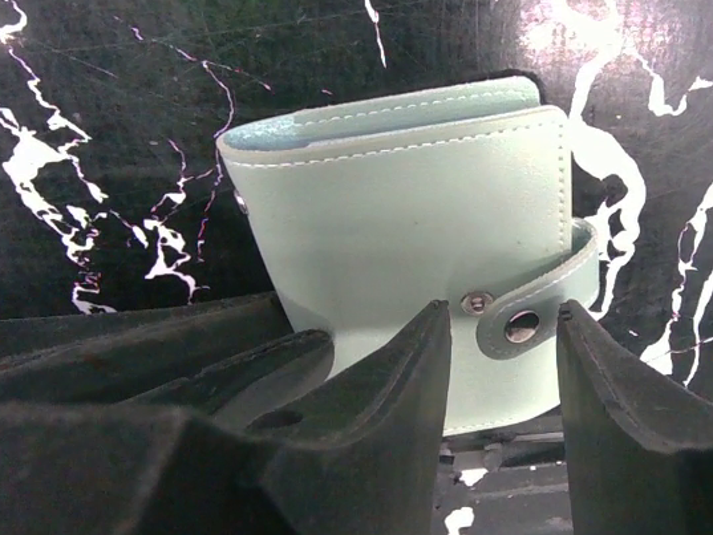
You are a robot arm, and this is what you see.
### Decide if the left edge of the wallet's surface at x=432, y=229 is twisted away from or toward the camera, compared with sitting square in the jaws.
toward

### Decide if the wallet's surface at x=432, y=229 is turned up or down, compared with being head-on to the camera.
down

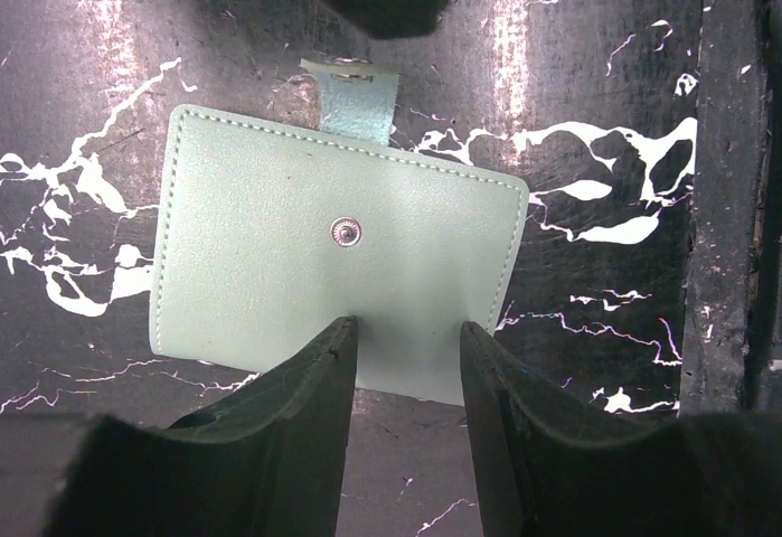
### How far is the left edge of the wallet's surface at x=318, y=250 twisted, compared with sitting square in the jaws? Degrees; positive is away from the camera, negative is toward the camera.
-2

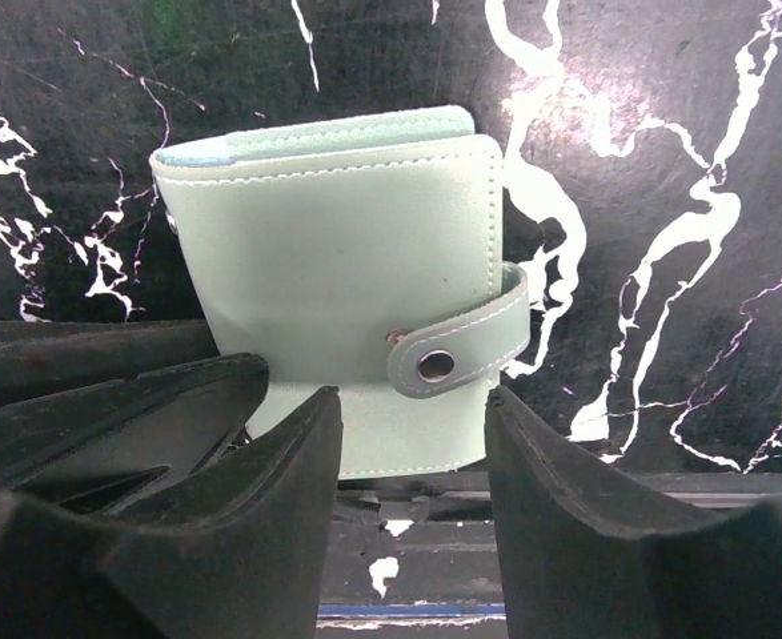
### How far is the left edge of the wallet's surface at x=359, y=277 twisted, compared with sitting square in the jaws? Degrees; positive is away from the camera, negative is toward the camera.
0

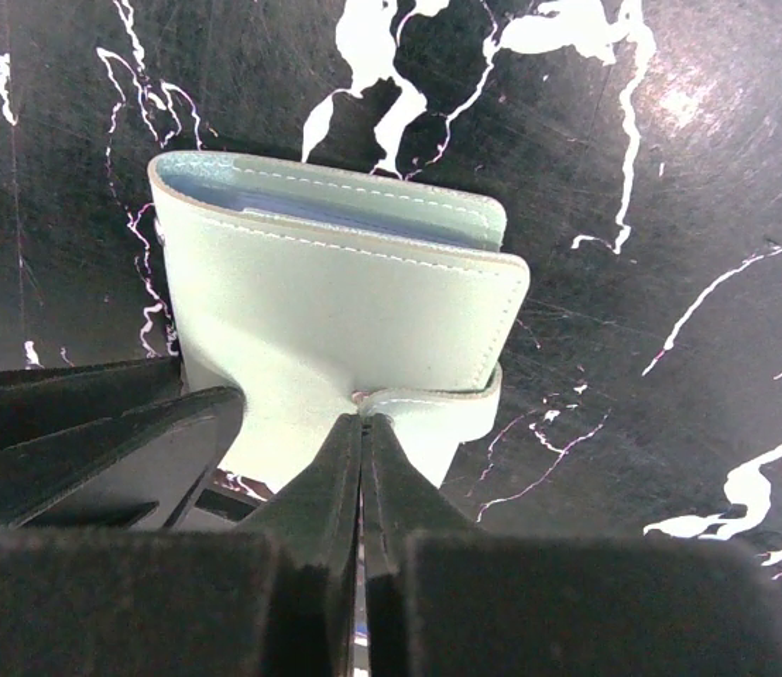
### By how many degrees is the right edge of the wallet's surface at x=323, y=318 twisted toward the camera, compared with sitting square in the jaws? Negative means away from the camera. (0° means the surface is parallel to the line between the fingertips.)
12

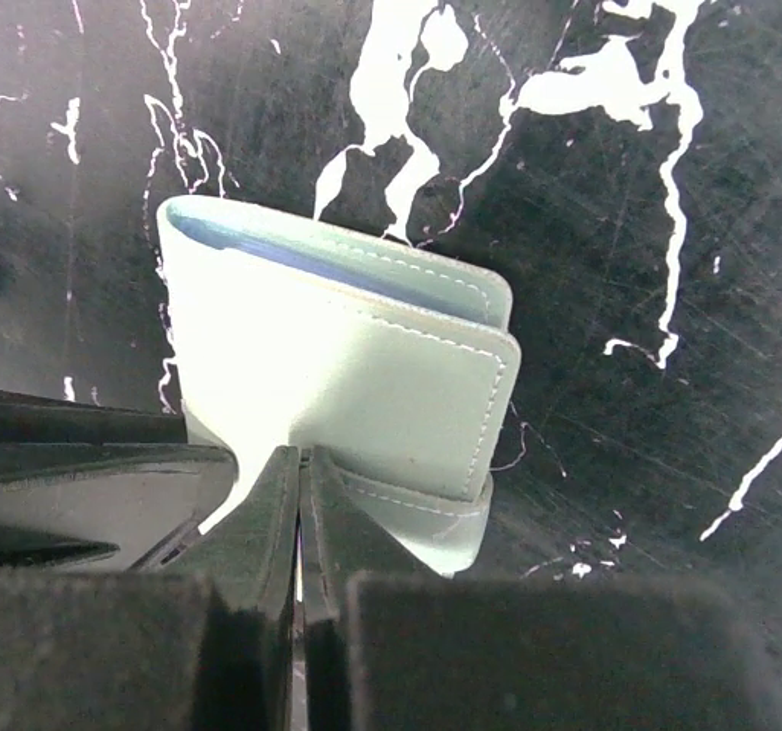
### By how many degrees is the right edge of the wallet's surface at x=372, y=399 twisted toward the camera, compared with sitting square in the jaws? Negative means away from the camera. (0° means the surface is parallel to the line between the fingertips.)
30

